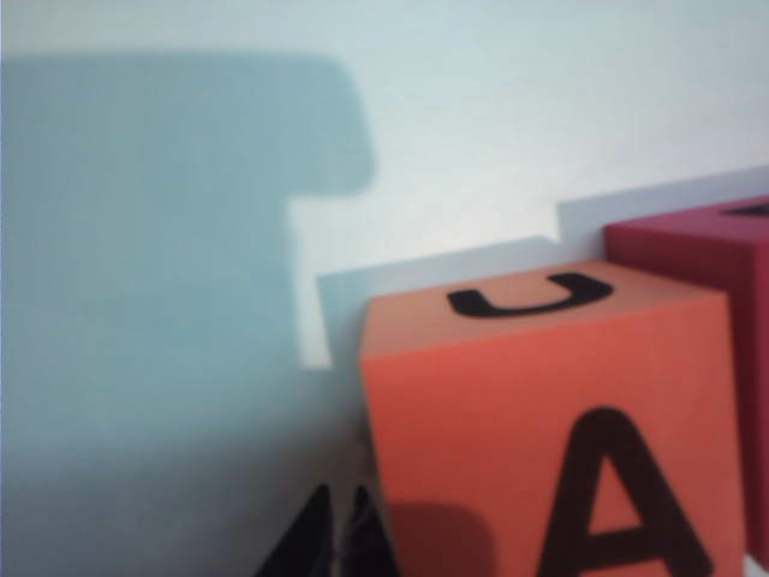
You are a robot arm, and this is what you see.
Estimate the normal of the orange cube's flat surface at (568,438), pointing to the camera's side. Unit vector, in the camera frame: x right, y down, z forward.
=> (0.01, 0.13, -0.99)
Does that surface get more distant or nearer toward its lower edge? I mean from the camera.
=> more distant
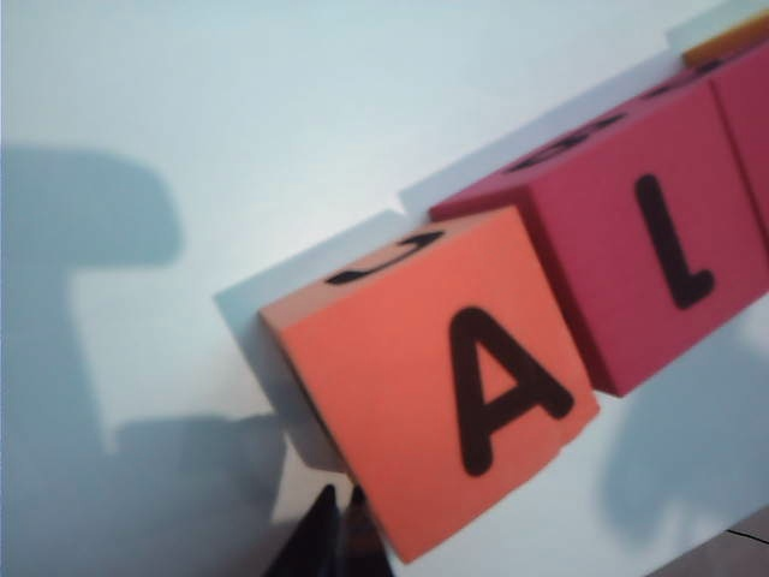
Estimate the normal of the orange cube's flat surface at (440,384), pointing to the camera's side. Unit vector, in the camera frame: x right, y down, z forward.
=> (0.29, 0.03, -0.96)
